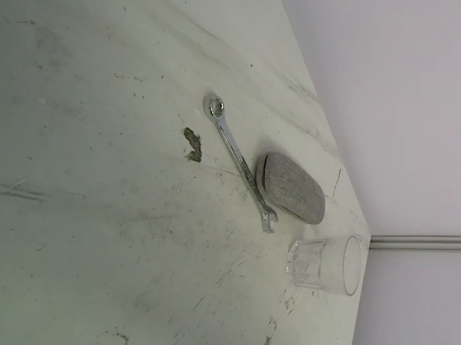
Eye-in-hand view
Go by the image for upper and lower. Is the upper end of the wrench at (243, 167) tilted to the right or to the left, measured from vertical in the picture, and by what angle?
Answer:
Left by 27°.
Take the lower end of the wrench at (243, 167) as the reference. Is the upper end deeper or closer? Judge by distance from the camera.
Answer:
Closer.
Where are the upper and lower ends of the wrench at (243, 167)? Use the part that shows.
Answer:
(207, 97) and (275, 231)
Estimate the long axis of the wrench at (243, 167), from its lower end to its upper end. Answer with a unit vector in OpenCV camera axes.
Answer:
[-0.40, -0.79, -0.47]
